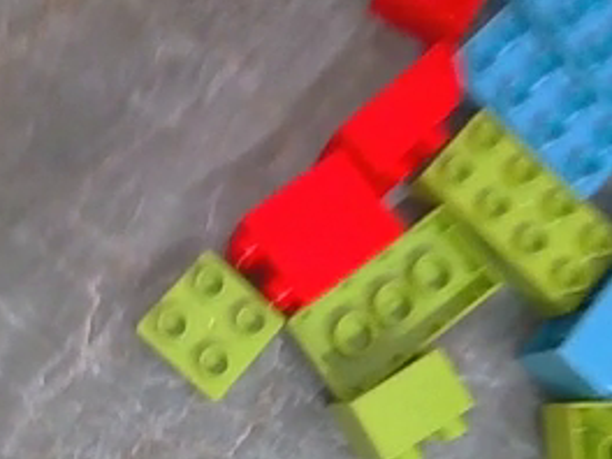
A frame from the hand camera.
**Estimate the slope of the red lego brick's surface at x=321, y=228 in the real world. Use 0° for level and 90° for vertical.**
2°

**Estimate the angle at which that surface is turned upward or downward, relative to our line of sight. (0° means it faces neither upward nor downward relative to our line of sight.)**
upward by 11°

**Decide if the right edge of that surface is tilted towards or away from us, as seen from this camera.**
away from us

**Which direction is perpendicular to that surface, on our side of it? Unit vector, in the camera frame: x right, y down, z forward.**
[0.19, -0.18, -0.96]

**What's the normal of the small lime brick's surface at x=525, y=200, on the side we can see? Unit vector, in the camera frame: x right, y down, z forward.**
[0.21, -0.20, -0.96]

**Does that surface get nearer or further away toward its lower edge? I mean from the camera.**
nearer

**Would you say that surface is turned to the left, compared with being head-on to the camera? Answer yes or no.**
no

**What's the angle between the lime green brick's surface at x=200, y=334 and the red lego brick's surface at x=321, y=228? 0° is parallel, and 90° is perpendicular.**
1°

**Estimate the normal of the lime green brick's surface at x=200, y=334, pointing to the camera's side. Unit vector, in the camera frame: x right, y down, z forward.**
[0.19, -0.17, -0.97]

